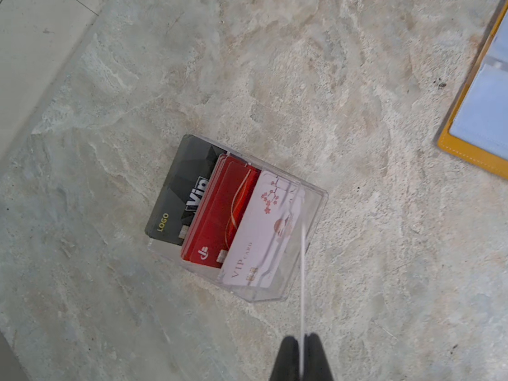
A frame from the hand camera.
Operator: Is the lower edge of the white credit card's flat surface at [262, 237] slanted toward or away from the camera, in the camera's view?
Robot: Away.
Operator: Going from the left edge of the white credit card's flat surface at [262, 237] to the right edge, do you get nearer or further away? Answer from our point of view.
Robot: Further away.
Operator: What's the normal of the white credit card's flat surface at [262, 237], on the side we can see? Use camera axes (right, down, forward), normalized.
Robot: [0.54, 0.31, -0.79]
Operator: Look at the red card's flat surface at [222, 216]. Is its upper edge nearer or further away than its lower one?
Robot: Nearer.
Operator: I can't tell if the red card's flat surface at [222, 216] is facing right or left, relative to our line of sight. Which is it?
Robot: Right.
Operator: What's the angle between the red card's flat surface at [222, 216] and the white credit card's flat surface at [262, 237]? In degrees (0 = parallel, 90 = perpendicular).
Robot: 12 degrees.
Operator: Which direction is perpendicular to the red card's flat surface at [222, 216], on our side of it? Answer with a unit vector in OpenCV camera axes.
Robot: [0.37, 0.26, -0.89]
